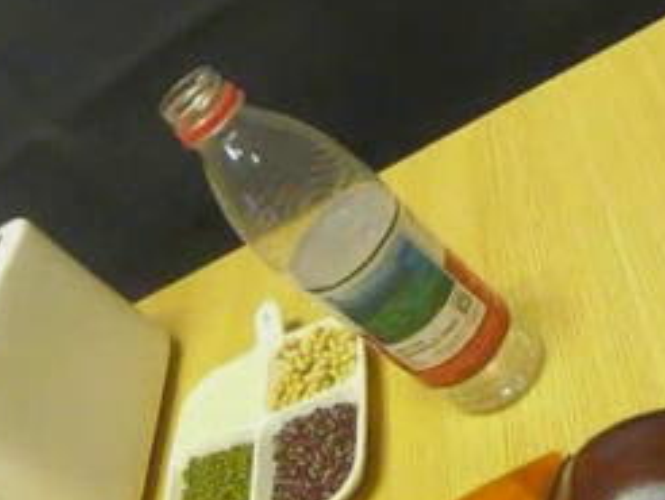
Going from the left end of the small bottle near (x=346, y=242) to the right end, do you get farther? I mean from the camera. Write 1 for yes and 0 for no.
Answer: 1
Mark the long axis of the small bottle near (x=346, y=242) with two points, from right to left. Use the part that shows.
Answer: (x=526, y=389) and (x=177, y=84)
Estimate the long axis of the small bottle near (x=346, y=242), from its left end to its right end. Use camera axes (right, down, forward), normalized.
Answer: [0.67, 0.65, 0.35]
